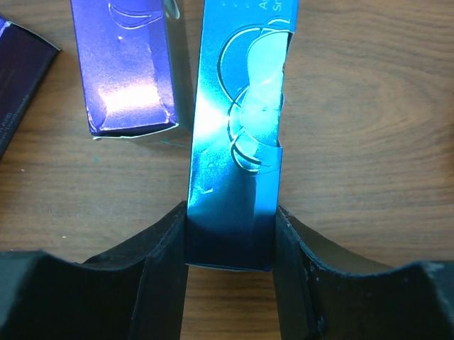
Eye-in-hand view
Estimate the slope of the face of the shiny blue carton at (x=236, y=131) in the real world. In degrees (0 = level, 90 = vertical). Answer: 4 degrees.
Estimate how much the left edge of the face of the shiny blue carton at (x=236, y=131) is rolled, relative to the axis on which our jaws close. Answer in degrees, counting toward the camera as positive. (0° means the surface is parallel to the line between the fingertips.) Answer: -2
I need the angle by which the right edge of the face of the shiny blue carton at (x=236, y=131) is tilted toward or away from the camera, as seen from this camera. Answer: 1 degree toward.
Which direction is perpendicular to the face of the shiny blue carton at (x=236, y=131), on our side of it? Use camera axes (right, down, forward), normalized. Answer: x=-0.06, y=-0.02, z=-1.00
